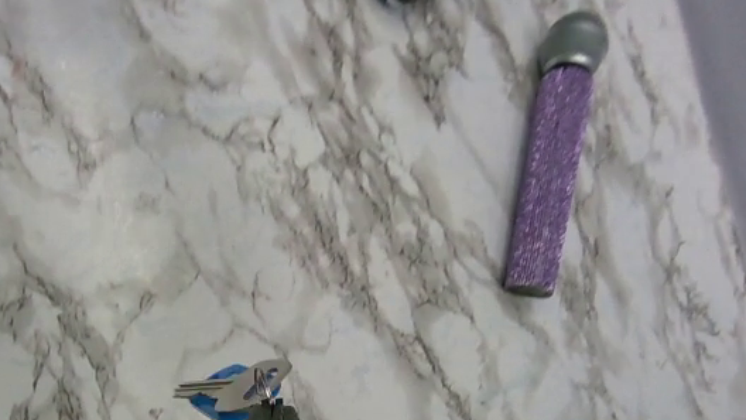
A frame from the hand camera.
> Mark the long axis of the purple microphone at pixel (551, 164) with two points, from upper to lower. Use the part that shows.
(580, 11) and (526, 295)
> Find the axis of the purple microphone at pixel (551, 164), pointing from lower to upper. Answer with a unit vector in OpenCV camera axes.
[0.21, -0.91, 0.37]
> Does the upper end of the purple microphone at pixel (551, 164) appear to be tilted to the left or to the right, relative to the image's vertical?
To the right.
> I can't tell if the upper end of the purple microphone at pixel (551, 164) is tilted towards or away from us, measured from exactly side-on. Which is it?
Away from us.
